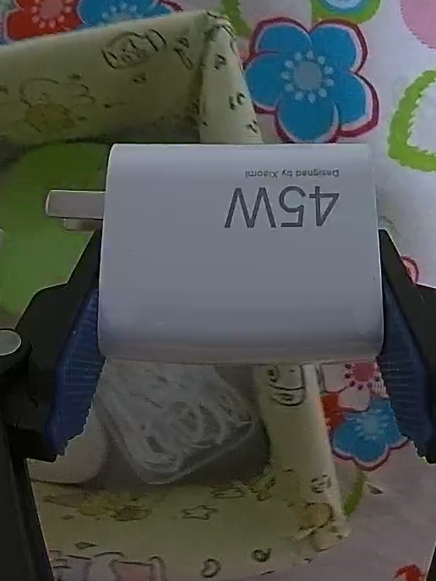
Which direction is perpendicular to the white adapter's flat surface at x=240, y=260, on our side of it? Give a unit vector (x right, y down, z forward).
x=-0.06, y=-0.05, z=-1.00
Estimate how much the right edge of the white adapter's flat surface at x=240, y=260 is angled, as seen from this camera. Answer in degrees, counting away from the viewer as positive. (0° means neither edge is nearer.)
-1
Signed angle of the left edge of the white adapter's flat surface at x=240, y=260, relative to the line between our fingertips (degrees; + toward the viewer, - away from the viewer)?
-1
